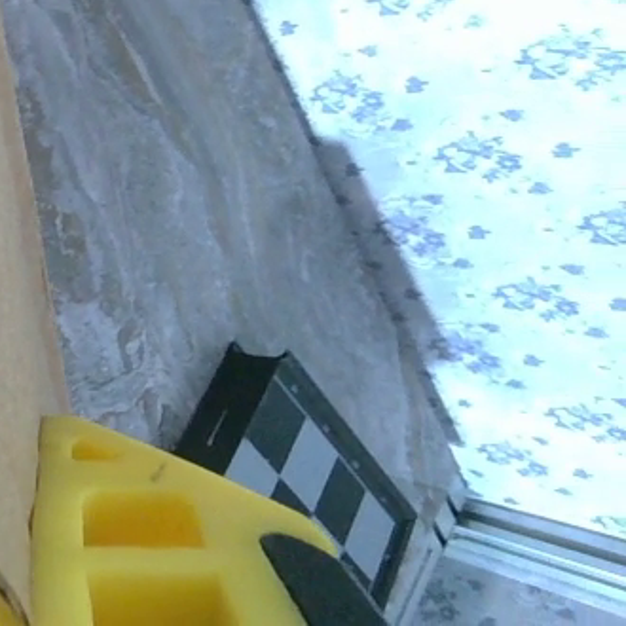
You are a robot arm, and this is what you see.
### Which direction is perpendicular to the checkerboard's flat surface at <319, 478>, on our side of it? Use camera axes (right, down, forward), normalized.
x=0.81, y=0.06, z=-0.58

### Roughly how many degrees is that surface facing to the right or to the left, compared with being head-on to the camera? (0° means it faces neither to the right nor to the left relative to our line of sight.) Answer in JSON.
{"direction": "right", "degrees": 56}

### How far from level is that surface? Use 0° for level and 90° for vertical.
1°

